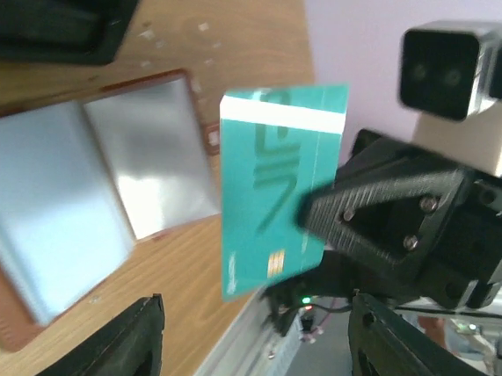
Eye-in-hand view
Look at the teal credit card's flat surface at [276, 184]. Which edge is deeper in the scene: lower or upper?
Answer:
Lower.
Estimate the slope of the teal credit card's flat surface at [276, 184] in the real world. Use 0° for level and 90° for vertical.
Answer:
42 deg.
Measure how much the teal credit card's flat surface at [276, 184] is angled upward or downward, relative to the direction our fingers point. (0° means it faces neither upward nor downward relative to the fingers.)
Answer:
4 deg down.
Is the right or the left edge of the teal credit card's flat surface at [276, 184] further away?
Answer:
Right.
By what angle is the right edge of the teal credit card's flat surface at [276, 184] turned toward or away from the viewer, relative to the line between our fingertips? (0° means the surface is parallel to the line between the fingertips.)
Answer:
27 deg away.
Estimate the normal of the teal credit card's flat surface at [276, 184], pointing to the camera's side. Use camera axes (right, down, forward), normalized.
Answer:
x=0.45, y=0.42, z=-0.79
